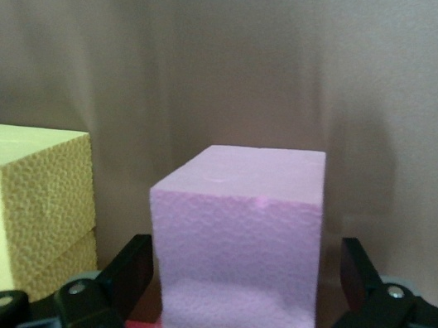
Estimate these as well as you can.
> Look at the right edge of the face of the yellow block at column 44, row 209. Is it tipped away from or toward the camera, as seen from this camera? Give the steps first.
Normal (right, down, forward): [0.98, 0.09, -0.20]
Result: away from the camera
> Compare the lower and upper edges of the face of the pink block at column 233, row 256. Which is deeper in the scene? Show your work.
Normal (right, down, forward): [-0.29, 0.32, -0.90]
Result: the lower edge
